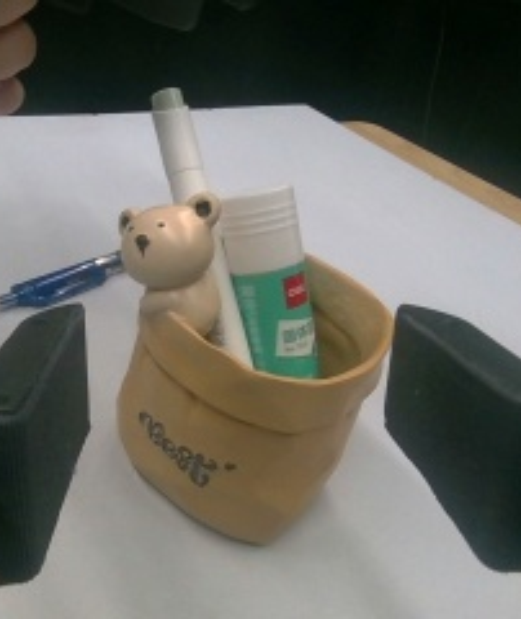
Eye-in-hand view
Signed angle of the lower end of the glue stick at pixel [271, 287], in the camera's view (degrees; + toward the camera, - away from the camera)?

-13

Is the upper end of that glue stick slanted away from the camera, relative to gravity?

yes

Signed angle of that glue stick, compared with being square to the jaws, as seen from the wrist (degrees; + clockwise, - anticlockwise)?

-14

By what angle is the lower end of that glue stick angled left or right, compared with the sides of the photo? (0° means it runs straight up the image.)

right by 12 deg

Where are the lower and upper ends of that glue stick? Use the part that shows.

[291, 381] and [250, 194]

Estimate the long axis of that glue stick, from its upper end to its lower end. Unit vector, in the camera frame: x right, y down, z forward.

[0.21, 0.94, 0.26]

